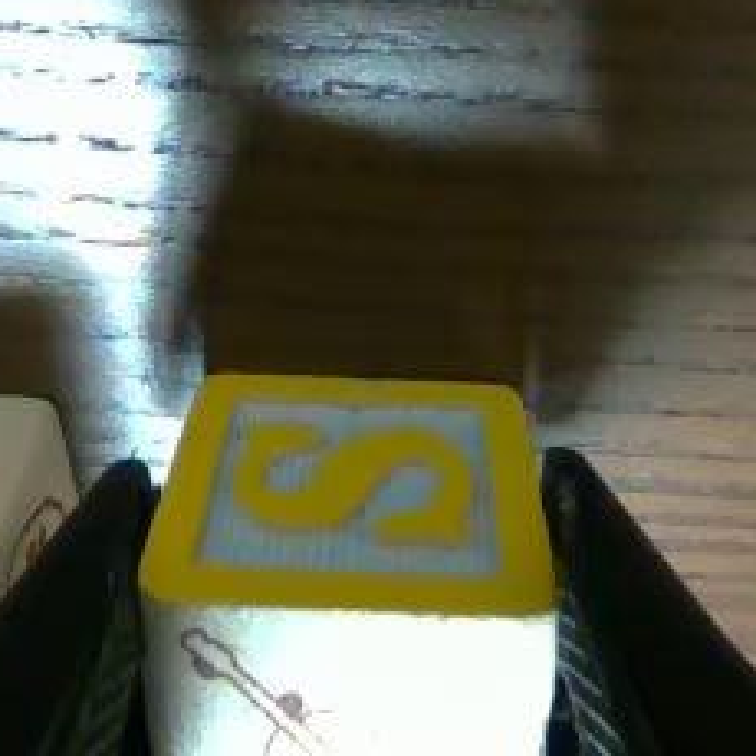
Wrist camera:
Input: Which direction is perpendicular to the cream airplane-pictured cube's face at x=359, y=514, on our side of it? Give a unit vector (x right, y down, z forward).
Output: (0.09, -0.73, -0.67)
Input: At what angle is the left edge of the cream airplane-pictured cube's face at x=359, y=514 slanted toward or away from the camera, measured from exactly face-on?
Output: Toward by 6 degrees
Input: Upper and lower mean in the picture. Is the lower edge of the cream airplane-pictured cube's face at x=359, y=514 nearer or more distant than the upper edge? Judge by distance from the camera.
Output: Nearer
